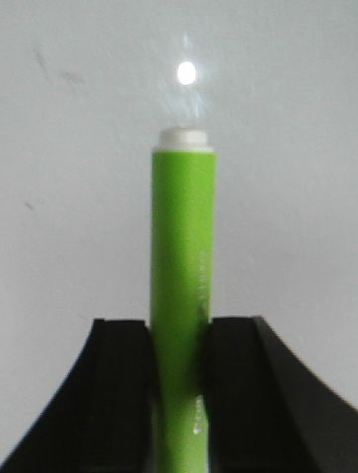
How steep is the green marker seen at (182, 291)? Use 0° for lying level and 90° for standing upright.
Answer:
19°
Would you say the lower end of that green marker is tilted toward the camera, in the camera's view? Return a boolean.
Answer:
false
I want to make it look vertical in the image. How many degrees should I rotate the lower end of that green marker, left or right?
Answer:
turn it right by 1°
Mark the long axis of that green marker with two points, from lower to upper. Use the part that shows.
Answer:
(179, 472) and (184, 128)
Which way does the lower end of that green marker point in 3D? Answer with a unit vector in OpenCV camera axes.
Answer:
[-0.01, 0.98, 0.18]
